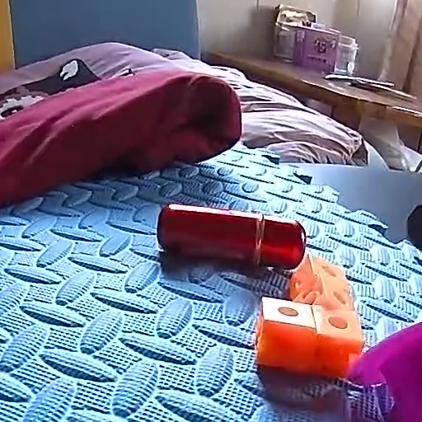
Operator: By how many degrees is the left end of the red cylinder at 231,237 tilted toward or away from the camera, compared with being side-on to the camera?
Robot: away from the camera by 3°
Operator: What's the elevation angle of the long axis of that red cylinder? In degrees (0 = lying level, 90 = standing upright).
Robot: 2°
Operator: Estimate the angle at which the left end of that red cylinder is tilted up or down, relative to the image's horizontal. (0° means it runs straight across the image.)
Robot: up by 11°
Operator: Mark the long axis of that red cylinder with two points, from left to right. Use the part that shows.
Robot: 157,225 and 305,253
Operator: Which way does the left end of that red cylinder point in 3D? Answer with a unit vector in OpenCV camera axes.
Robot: x=-0.98, y=-0.15, z=0.10
